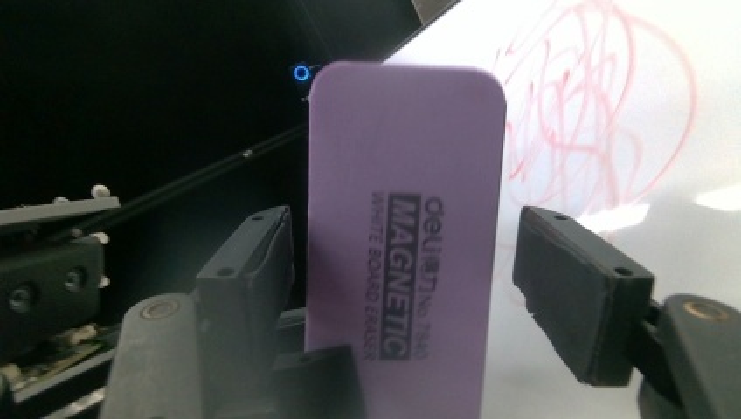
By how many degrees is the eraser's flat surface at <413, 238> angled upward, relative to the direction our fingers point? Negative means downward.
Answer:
16
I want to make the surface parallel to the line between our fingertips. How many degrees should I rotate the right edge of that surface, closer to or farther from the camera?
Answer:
turn it closer to the camera by 1°
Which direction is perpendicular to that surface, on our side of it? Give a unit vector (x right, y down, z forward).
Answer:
(0.03, 0.04, -1.00)
